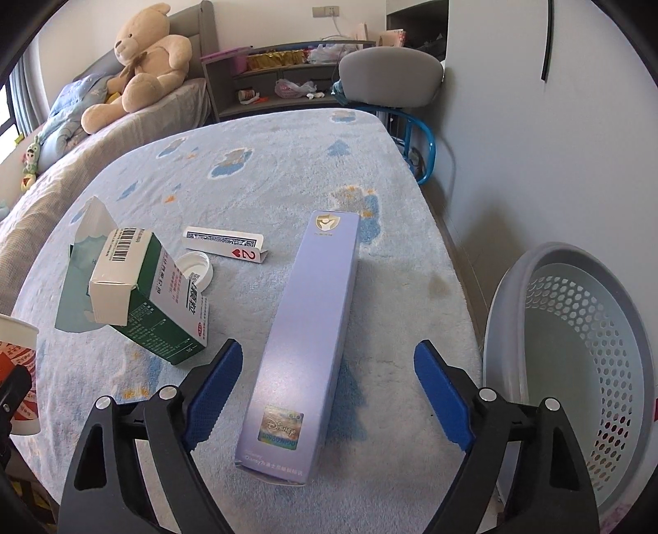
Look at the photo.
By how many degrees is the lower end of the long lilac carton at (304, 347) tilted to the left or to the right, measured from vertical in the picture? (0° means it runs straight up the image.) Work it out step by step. Ends: lower (273, 483); upper (337, 208)
Result: 13° left.
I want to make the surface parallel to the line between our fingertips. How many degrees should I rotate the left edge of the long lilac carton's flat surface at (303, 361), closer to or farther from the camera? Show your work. Normal (right, down, forward): (-0.04, -0.63, -0.77)
Line between the fingertips: (1.00, 0.00, 0.00)
Result: Turn it 3° closer to the camera.
